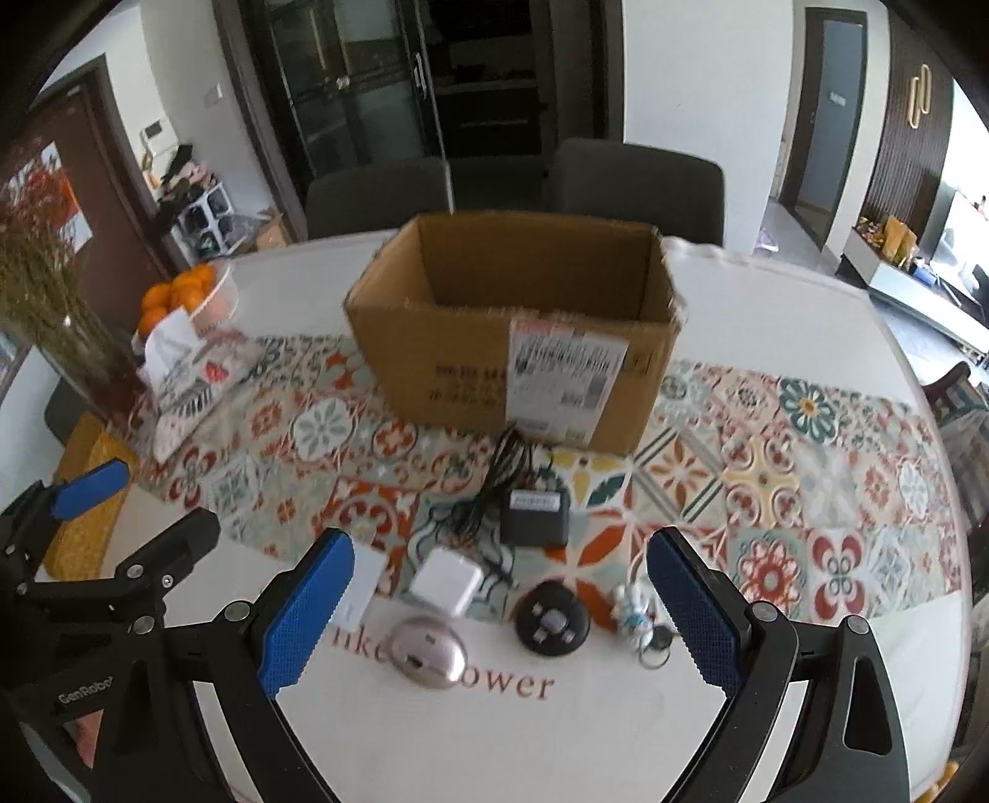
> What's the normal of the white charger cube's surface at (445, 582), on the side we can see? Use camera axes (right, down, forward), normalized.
x=-0.06, y=-0.57, z=-0.82
